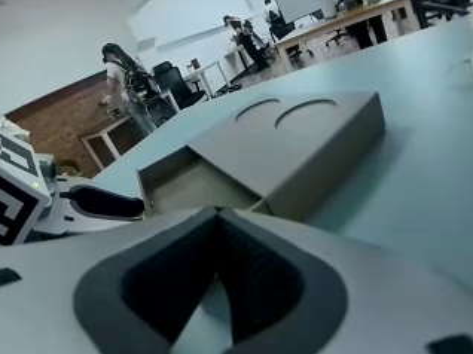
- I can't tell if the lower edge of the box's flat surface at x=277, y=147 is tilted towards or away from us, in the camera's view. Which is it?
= towards us
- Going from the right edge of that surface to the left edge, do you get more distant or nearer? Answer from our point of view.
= more distant
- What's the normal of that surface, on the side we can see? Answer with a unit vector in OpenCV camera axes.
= [-0.40, -0.76, -0.51]
